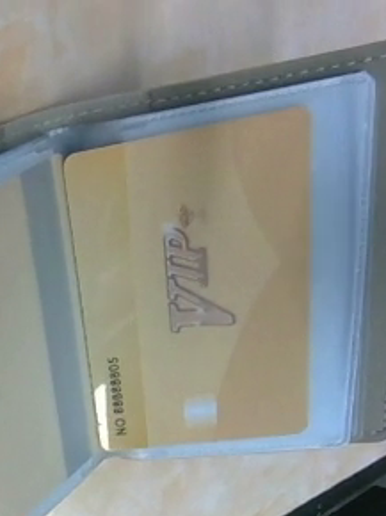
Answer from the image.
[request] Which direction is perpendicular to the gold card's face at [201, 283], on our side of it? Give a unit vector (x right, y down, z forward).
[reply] (0.11, 0.27, -0.96)
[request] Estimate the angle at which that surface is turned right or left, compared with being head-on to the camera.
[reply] 7 degrees right.
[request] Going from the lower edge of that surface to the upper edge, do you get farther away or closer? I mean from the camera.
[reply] Closer.
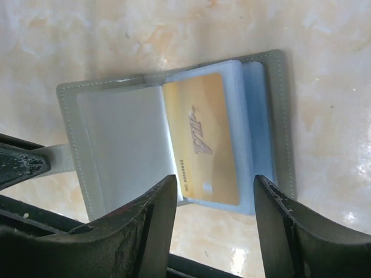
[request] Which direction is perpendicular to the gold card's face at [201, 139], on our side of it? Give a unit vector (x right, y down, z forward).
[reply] (-0.68, 0.20, -0.70)
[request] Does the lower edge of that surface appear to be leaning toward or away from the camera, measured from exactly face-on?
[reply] Away.
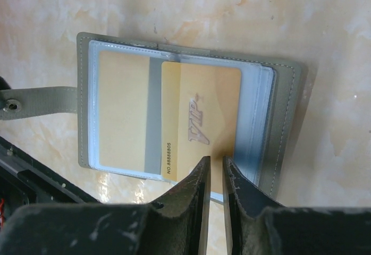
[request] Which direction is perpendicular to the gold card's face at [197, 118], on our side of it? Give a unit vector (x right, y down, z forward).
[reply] (-0.49, 0.25, -0.83)
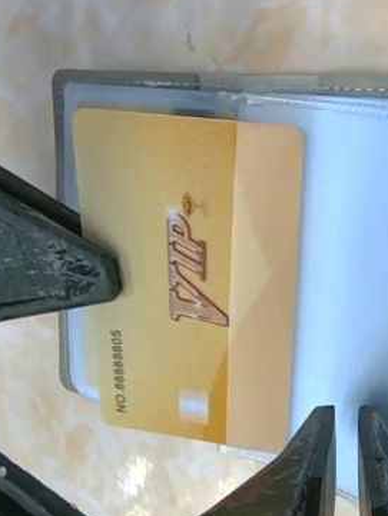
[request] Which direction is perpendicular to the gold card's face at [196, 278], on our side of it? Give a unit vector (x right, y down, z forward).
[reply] (-0.49, 0.17, -0.86)
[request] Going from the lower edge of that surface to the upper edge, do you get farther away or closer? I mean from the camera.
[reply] Closer.
